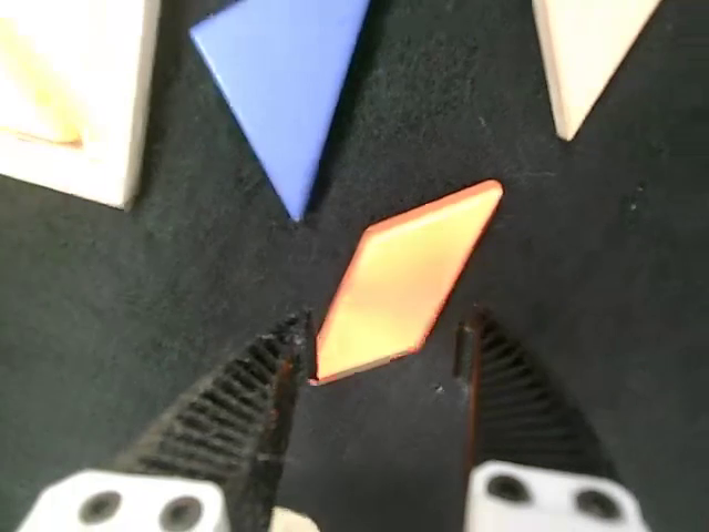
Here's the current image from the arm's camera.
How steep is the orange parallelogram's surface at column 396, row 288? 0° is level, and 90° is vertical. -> 3 degrees
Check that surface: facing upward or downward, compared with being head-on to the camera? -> down
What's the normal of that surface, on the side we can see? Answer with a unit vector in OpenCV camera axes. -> x=0.04, y=0.43, z=-0.90
